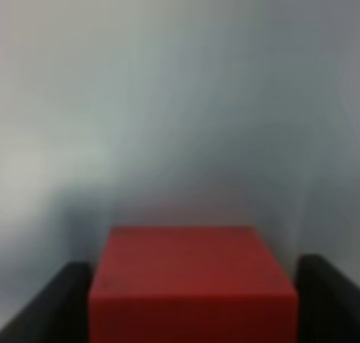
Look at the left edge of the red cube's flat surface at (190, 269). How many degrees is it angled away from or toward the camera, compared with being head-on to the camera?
toward the camera by 5 degrees
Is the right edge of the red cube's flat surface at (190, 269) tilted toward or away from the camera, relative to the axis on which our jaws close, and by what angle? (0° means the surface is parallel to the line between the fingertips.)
away from the camera by 1 degree
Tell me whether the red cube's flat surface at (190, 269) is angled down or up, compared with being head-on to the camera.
up
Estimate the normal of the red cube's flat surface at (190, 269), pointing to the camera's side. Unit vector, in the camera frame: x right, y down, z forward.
(0.03, -0.95, -0.31)
